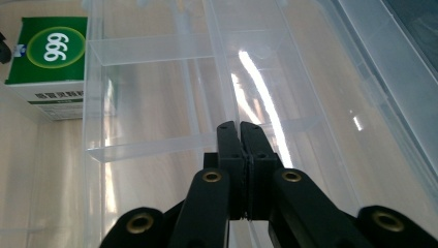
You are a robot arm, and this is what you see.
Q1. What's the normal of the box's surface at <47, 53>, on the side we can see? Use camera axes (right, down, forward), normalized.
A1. x=0.11, y=-0.39, z=-0.91

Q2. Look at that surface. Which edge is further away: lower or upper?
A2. the upper edge

